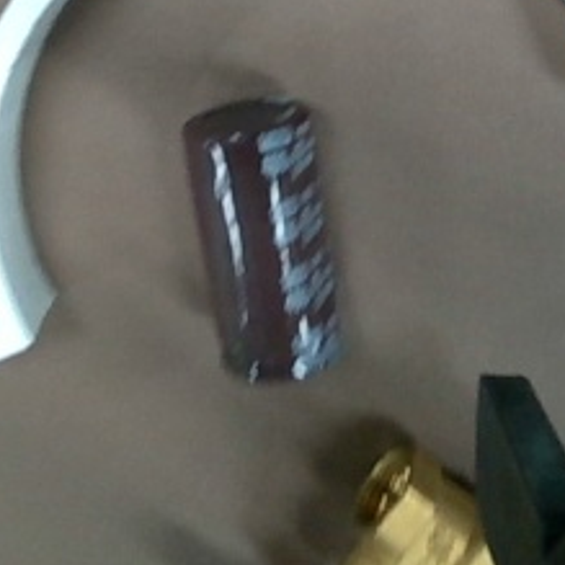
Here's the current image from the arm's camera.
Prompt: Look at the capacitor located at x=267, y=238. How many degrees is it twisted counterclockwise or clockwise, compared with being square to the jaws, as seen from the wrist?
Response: CCW by 9°

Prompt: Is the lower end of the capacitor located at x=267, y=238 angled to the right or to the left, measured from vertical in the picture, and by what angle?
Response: right by 10°

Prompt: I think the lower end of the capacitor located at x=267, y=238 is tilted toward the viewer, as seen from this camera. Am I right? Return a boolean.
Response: false

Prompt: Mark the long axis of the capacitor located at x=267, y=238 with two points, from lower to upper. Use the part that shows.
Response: x=293, y=381 and x=242, y=100

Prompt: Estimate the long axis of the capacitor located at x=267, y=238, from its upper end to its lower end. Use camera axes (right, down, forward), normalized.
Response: x=0.17, y=0.90, z=0.40

